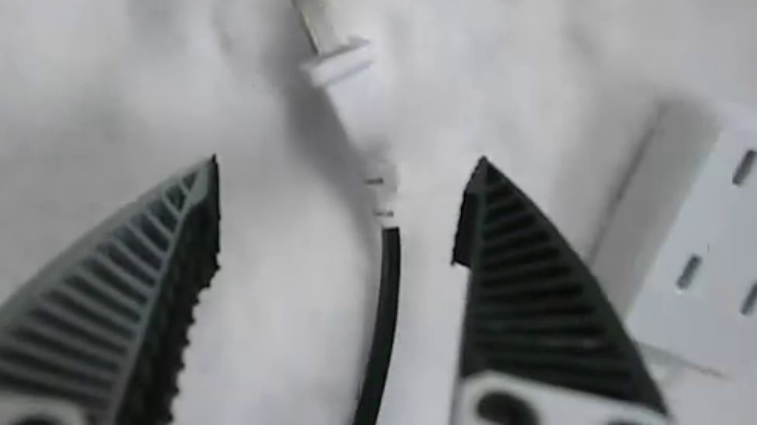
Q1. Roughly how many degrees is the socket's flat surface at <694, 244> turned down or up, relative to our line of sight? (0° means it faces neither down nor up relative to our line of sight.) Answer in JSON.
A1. {"direction": "down", "degrees": 19}

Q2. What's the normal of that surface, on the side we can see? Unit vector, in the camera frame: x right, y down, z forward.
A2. x=0.00, y=0.30, z=-0.96

